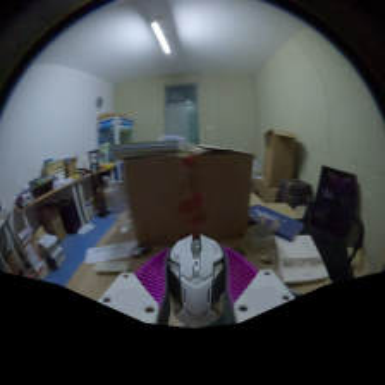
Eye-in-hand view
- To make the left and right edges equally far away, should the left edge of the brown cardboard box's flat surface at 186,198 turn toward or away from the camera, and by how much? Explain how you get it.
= Normal (right, down, forward): (0.11, 0.30, -0.95)
Result: turn it 5° away from the camera
